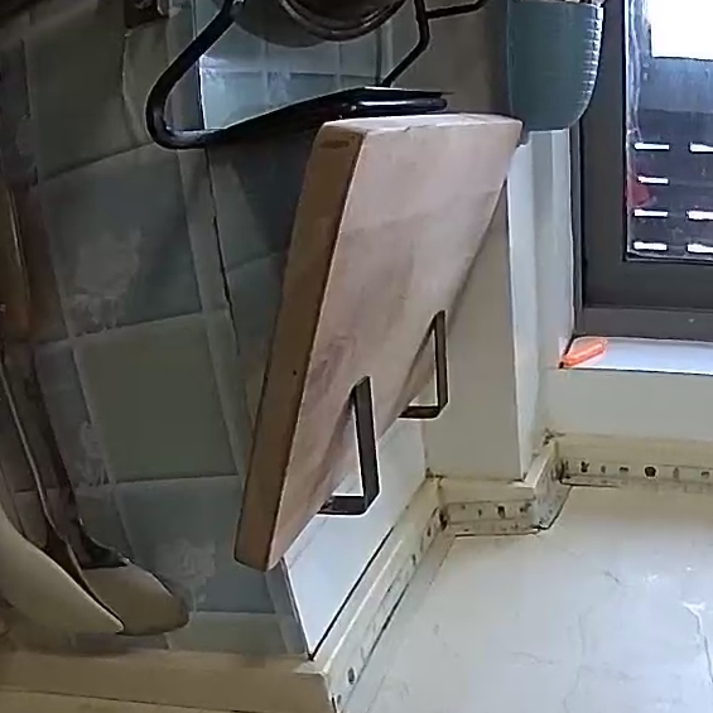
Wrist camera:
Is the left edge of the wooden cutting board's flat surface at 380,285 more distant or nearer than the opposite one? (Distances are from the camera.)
nearer

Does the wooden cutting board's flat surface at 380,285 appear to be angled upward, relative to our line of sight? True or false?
false

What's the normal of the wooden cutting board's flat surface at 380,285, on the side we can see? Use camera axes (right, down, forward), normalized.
[0.90, 0.33, -0.28]

